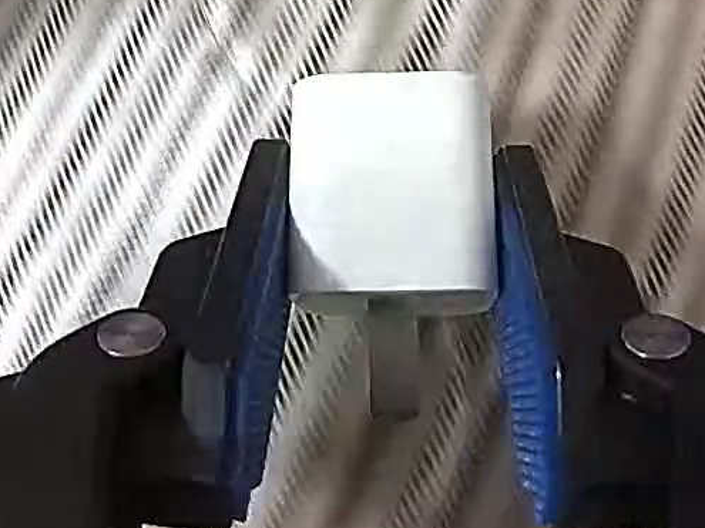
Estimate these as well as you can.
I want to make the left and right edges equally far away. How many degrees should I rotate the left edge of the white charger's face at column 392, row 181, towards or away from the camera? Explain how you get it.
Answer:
Normal (right, down, forward): x=-0.10, y=-0.22, z=-0.97
Result: turn it towards the camera by 4°
